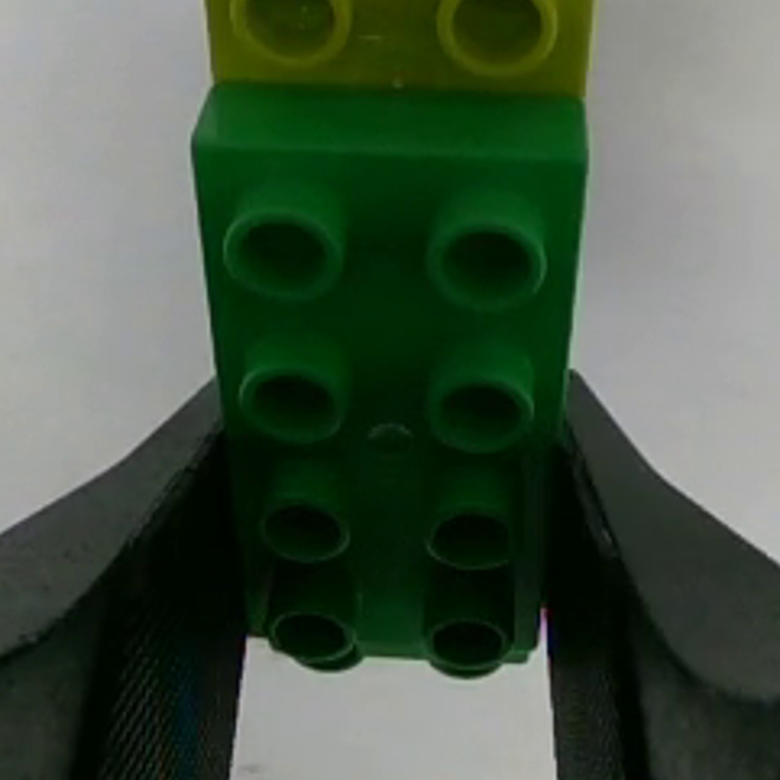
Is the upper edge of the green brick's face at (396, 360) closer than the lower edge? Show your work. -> Normal (right, down, forward): [-0.04, 0.64, -0.77]
Result: Yep
